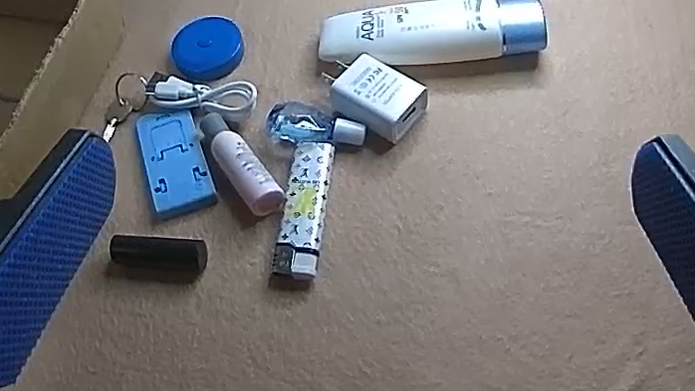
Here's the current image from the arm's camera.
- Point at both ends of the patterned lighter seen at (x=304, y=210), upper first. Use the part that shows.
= (x=315, y=141) and (x=293, y=278)
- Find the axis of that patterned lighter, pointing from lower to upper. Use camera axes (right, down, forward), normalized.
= [0.10, -0.87, 0.48]
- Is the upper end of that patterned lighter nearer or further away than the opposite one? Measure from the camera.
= Further away
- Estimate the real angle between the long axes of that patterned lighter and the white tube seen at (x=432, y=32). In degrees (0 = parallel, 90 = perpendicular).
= 88 degrees
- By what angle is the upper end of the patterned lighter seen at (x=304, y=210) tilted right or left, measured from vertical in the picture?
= 9 degrees right
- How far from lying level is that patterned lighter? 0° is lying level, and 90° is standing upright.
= 0 degrees
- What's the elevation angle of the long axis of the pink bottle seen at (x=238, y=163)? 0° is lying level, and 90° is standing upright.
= 5 degrees
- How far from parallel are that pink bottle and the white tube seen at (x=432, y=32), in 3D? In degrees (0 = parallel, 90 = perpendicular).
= 49 degrees
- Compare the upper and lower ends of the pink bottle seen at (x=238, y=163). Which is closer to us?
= The lower end
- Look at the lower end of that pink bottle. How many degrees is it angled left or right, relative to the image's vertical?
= 37 degrees right
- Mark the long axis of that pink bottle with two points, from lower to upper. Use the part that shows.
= (x=275, y=211) and (x=201, y=114)
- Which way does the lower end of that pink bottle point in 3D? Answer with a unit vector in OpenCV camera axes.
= [0.59, 0.63, -0.51]
